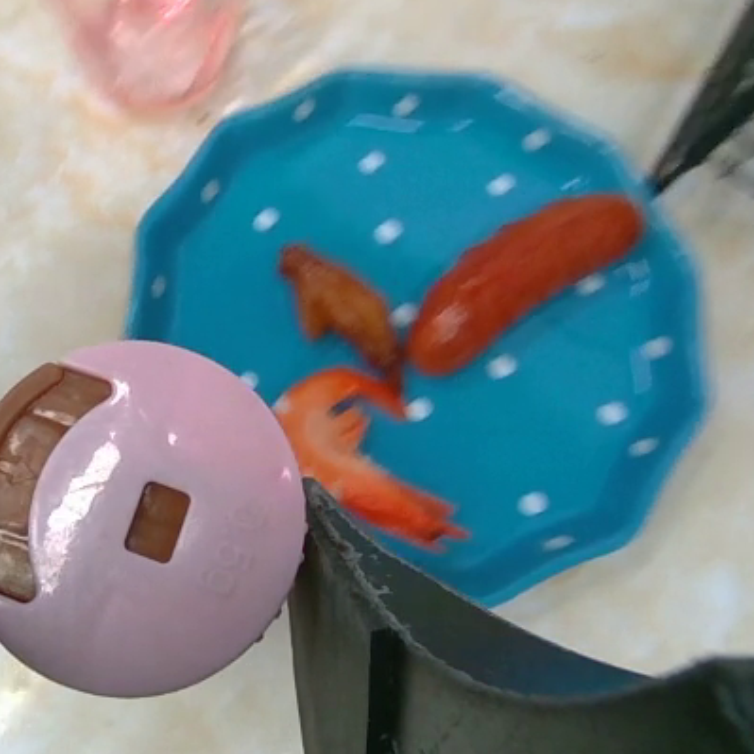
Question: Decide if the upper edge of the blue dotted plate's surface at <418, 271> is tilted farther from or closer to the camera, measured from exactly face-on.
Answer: farther

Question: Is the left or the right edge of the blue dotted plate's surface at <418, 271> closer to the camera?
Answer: left

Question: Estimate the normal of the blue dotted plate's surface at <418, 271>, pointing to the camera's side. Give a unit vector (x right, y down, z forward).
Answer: x=0.16, y=-0.26, z=-0.95

